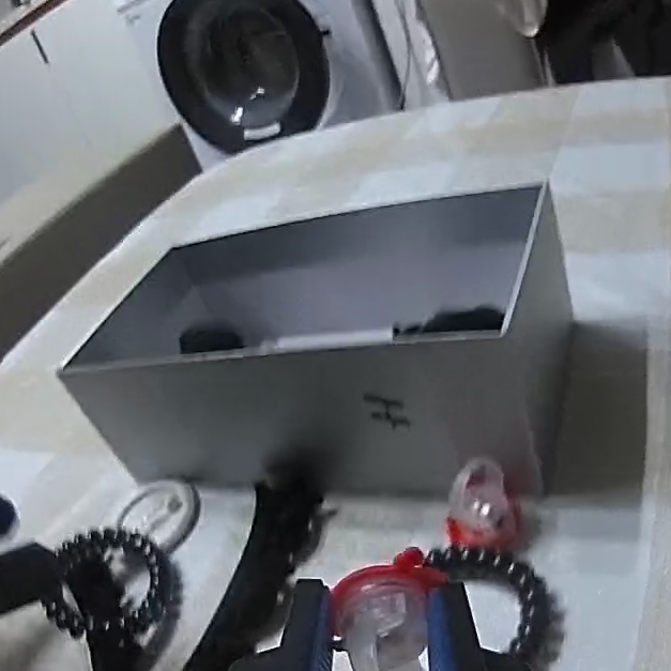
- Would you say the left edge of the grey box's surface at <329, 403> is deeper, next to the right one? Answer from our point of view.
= yes
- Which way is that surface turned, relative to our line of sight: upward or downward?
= down
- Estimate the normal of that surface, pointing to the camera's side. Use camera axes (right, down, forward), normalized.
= x=-0.36, y=0.59, z=-0.73
